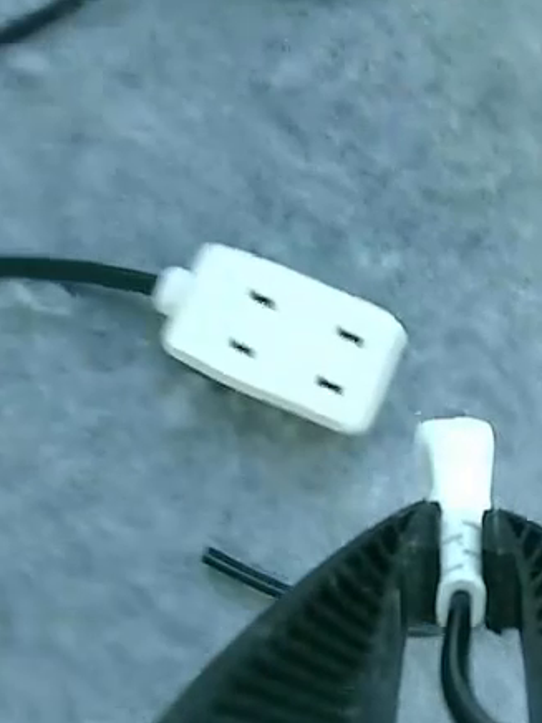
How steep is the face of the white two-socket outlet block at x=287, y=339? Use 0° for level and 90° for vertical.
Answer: 2°.
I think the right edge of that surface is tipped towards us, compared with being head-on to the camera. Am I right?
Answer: Yes.
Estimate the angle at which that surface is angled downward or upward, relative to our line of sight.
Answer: 10° upward.
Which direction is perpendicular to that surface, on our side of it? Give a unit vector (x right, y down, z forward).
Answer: x=-0.24, y=-0.15, z=-0.96
